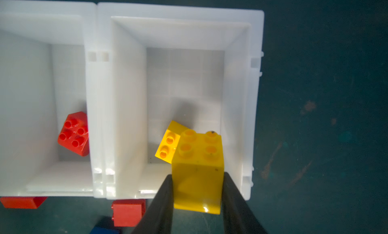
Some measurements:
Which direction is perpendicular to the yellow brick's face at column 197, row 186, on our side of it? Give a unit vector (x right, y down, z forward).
[-0.09, 0.29, -0.95]
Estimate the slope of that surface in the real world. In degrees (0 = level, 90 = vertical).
9 degrees.
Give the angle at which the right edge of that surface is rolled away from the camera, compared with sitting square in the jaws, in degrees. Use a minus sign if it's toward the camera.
-5
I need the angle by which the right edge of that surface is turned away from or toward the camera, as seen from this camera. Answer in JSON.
{"direction": "toward", "degrees": 5}
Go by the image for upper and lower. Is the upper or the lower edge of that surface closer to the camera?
Upper.
